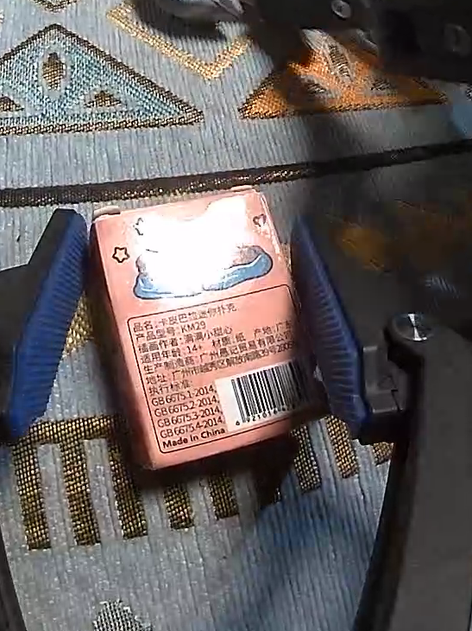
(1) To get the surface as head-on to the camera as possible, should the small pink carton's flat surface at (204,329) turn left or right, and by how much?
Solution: Turn it 12 degrees left
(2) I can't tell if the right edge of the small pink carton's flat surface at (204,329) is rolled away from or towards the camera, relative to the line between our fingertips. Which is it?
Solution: Away
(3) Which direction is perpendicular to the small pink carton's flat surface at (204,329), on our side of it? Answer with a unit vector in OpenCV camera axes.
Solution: [0.26, -0.14, -0.95]
